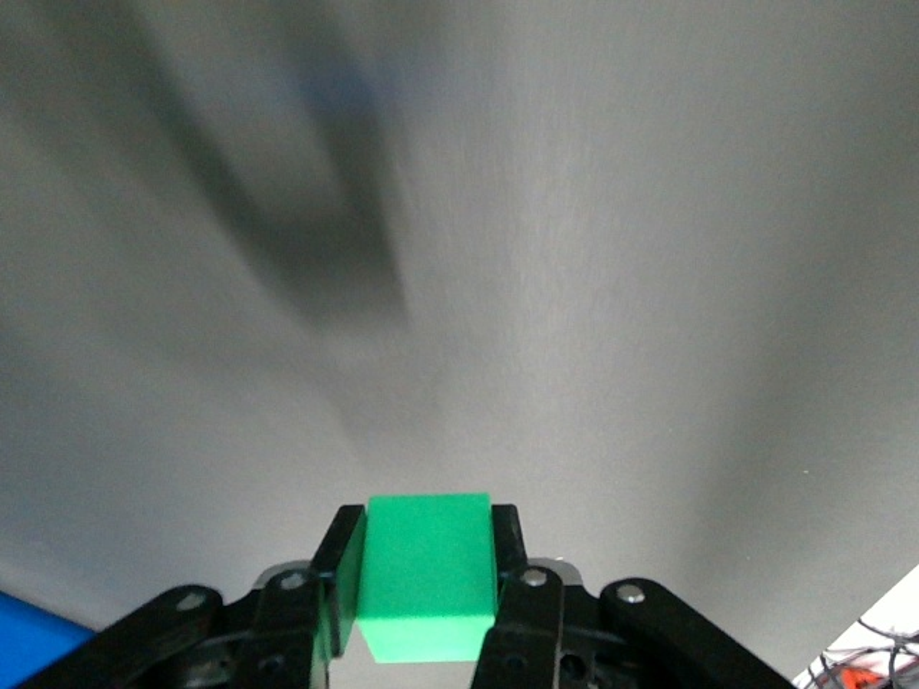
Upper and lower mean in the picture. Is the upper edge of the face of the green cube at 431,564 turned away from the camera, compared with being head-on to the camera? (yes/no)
Yes
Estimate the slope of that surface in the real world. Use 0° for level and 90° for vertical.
89 degrees
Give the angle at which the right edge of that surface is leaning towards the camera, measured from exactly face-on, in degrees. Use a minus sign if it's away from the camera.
6
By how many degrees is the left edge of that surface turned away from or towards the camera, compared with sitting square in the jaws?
Away from the camera by 2 degrees
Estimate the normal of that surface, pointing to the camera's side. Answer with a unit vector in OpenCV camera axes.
[-0.05, -0.70, -0.71]
